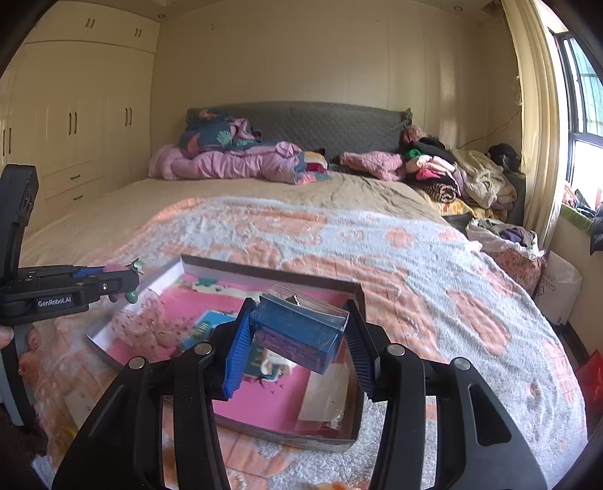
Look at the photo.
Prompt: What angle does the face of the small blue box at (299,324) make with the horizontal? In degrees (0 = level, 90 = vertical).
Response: 19 deg.

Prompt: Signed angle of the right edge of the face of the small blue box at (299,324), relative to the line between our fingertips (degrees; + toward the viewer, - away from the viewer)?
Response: 2

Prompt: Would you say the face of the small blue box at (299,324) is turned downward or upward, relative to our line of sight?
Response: Up.

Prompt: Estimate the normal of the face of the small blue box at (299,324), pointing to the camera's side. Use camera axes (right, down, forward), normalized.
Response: x=-0.02, y=-0.72, z=-0.69

